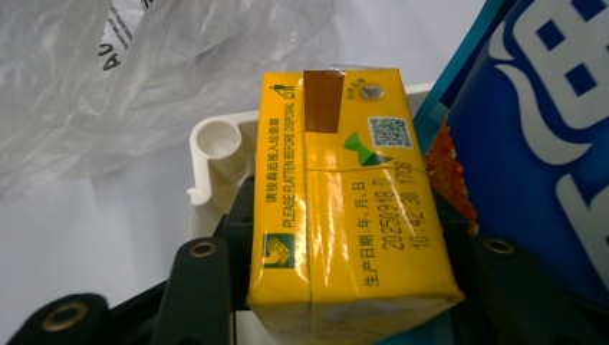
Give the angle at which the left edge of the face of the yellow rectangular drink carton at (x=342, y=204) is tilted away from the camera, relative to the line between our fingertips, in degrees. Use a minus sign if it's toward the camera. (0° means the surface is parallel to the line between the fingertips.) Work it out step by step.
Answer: Normal (right, down, forward): x=-0.06, y=-0.47, z=-0.88
Line between the fingertips: x=1.00, y=0.01, z=0.01
Result: 4
